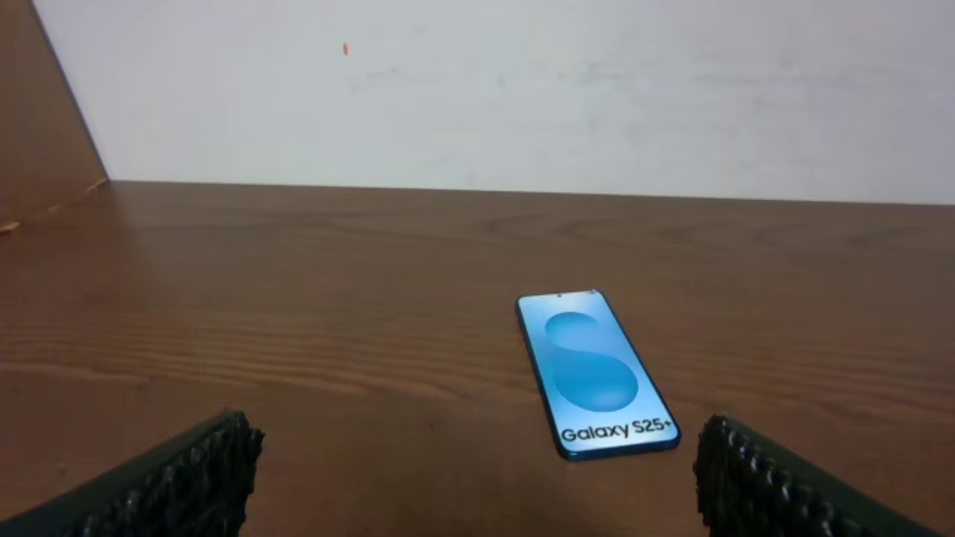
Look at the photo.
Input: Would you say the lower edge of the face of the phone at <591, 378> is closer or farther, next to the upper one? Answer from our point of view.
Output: closer
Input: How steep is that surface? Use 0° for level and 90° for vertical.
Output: 2 deg
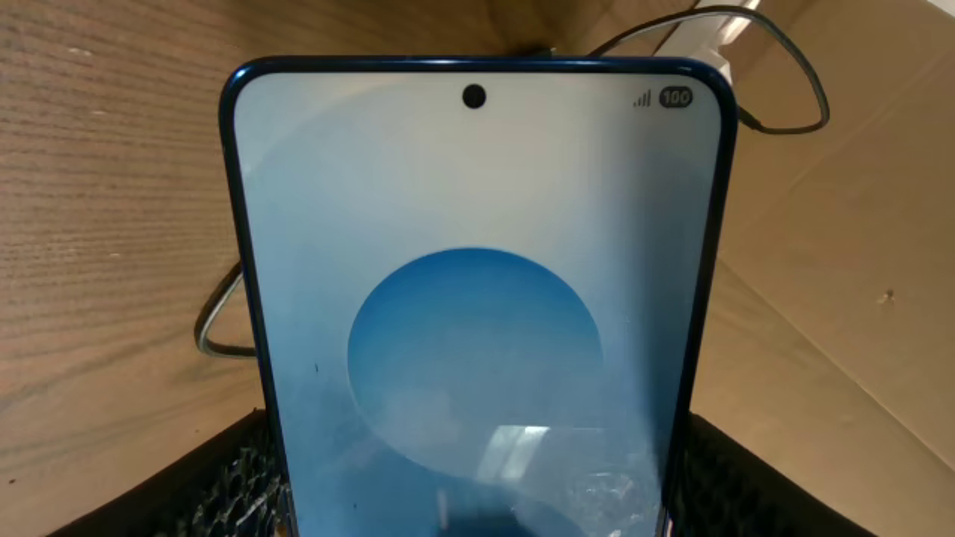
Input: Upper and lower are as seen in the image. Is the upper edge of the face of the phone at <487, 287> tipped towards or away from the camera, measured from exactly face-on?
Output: towards
